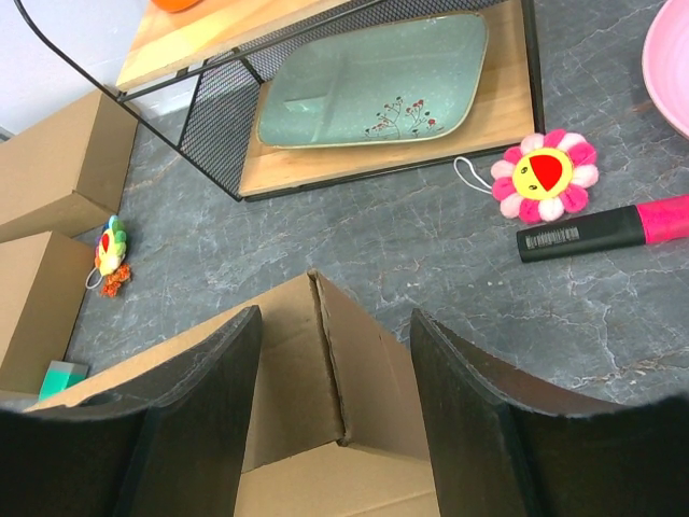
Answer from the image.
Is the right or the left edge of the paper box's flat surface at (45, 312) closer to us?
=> Left
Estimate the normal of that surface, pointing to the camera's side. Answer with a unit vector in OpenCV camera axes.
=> [0.90, -0.12, -0.43]
